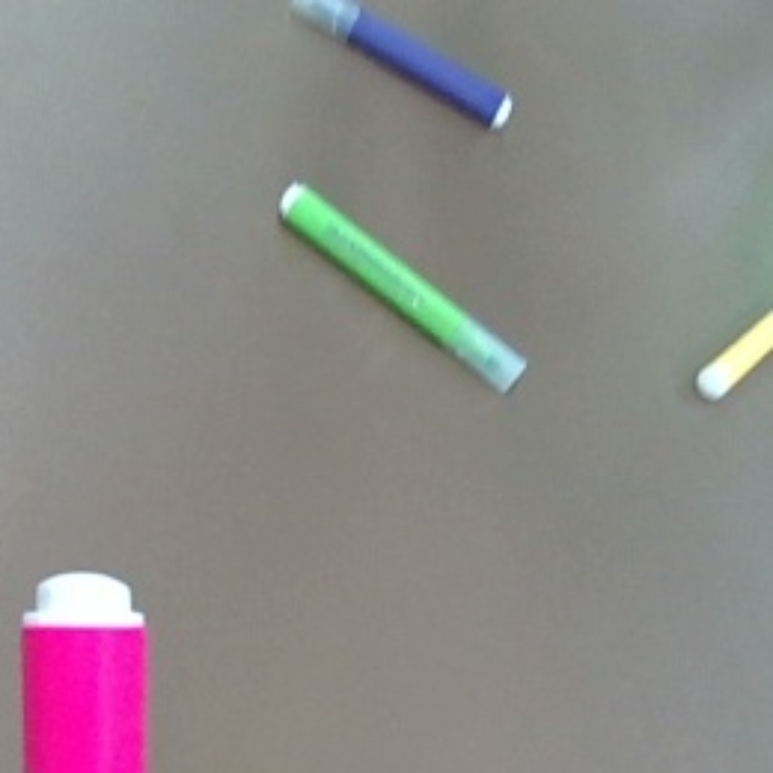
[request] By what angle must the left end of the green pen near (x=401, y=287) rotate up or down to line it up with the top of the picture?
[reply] turn it 38° down
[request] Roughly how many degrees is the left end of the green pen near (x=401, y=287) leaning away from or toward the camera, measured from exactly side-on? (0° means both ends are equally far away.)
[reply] 2° away
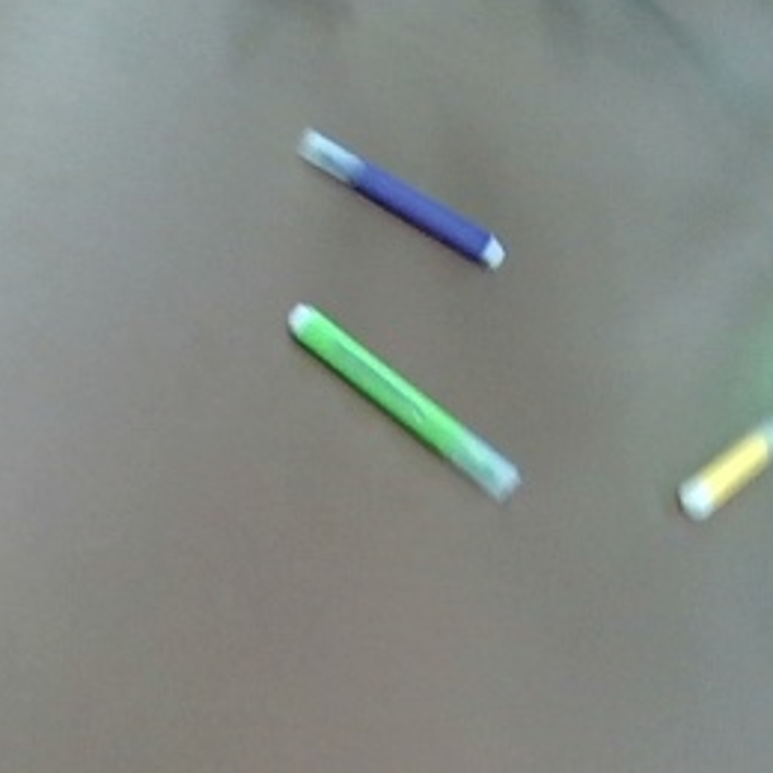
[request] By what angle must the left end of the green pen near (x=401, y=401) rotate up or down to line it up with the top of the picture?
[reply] turn it 38° down
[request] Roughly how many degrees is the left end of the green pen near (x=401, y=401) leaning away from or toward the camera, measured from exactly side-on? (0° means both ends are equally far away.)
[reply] 5° away
